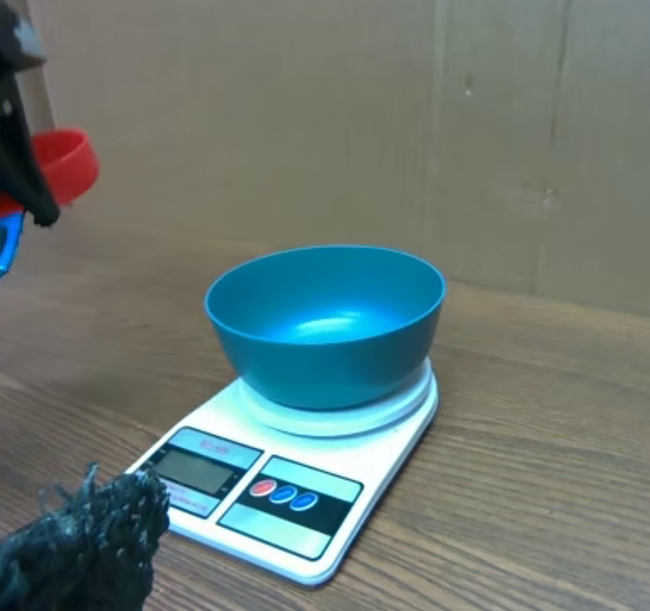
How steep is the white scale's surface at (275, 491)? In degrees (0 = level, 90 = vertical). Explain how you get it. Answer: Normal (right, down, forward): (-0.12, -0.86, -0.50)
Up: (-0.06, -0.91, -0.42)
Result: 7°
